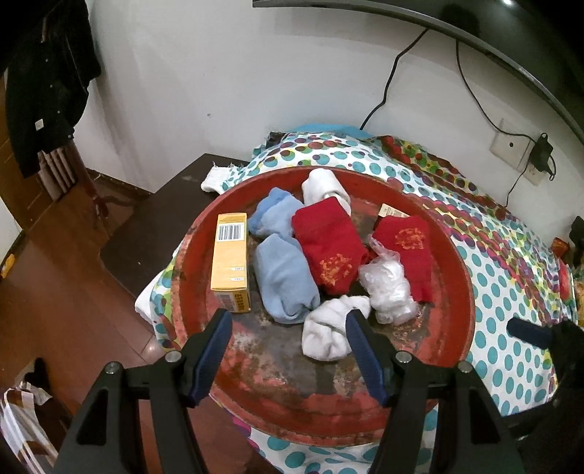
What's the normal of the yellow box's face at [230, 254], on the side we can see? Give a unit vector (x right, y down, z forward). x=0.06, y=-0.64, z=-0.77
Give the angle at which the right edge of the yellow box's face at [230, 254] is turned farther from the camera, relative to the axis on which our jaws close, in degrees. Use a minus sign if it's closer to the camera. 2
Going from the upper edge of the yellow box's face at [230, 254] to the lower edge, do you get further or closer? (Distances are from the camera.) Closer
